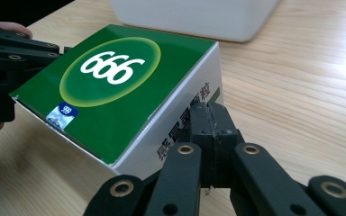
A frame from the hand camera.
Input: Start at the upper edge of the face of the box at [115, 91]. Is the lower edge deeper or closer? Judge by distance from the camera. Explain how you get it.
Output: Normal (right, down, forward): x=-0.19, y=-0.58, z=-0.79
Result: Closer.
